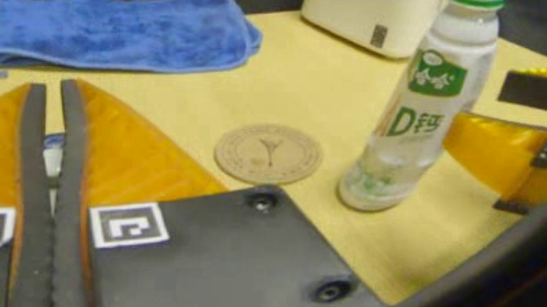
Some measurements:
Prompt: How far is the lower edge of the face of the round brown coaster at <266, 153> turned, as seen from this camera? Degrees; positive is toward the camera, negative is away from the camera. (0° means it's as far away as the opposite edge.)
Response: 49

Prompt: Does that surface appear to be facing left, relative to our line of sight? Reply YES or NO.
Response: NO

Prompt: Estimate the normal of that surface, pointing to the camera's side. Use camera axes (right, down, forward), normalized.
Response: [0.25, -0.73, -0.63]

